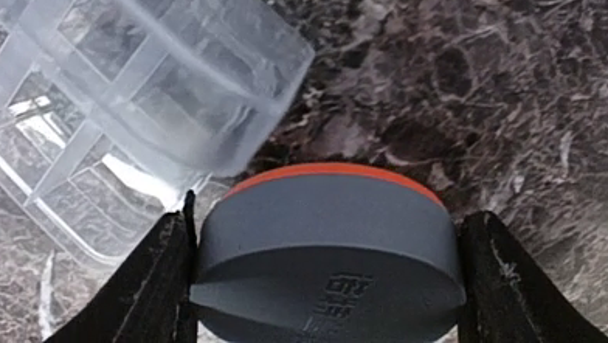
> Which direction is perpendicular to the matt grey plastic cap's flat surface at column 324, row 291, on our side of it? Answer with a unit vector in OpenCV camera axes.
x=-0.03, y=0.67, z=-0.74
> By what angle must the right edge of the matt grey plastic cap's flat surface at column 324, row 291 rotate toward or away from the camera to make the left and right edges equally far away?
0 degrees
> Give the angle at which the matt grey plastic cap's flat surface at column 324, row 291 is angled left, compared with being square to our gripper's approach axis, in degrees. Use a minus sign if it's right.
0
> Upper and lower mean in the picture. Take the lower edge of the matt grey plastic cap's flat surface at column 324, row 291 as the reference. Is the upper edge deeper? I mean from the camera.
Nope
